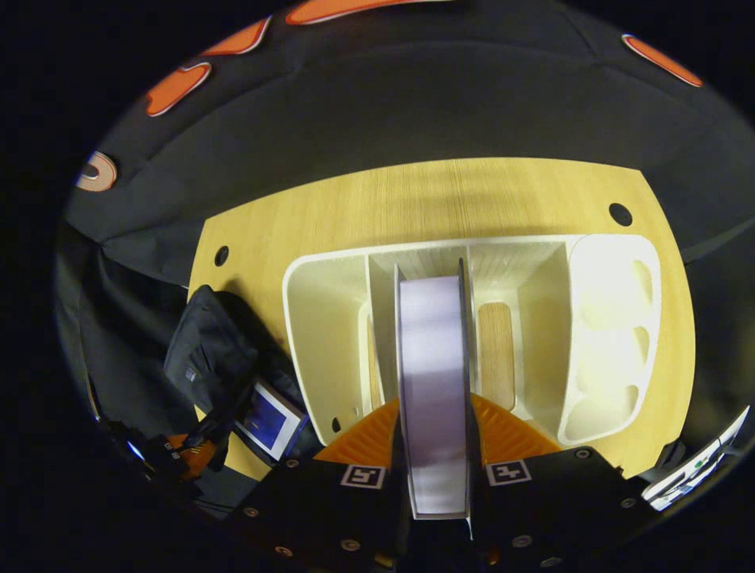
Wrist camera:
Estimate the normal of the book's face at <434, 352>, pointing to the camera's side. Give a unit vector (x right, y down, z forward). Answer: [-0.21, -0.25, -0.94]
